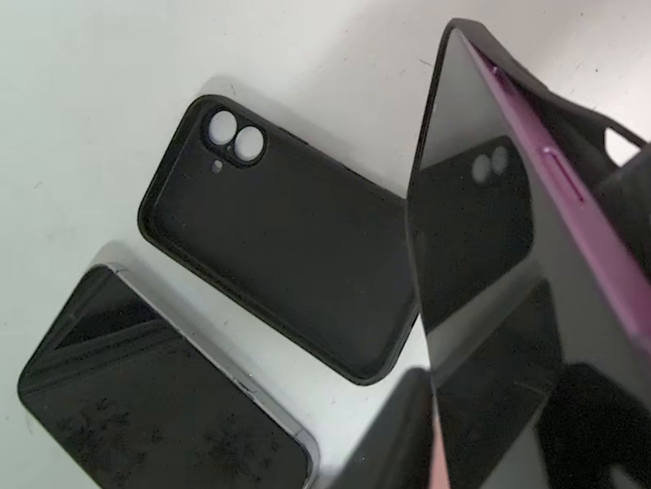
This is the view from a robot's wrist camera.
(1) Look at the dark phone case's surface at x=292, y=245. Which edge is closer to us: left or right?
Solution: The right edge
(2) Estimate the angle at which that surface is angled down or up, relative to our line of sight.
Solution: Down by 2°
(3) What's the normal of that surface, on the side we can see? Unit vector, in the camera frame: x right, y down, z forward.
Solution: x=-0.51, y=0.03, z=-0.86
